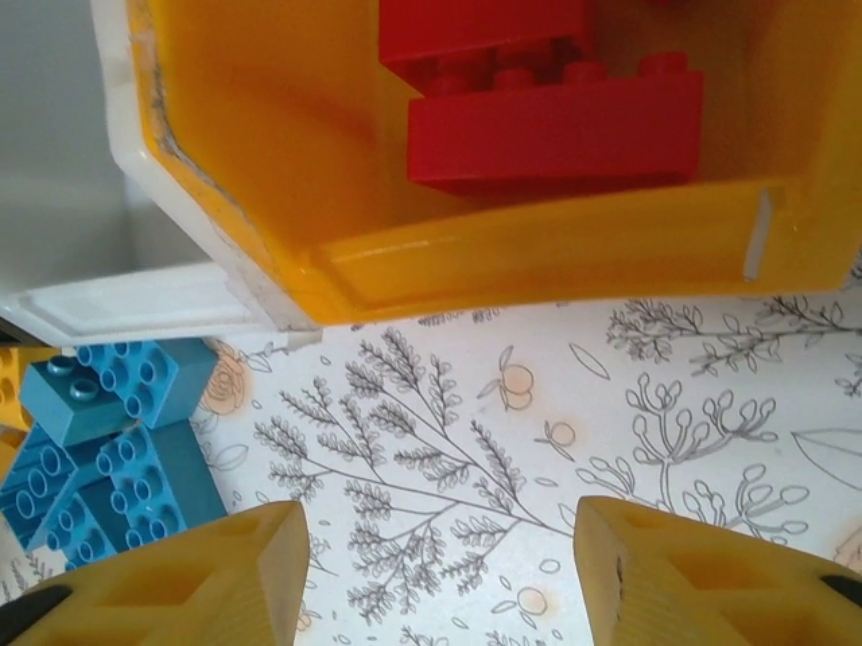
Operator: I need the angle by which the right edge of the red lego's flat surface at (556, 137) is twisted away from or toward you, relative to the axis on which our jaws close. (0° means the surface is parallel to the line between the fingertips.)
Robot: toward by 23 degrees
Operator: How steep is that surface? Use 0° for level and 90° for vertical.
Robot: 2 degrees
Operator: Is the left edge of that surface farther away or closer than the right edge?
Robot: farther away
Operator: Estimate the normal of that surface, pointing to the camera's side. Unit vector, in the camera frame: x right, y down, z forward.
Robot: x=-0.40, y=0.09, z=-0.91
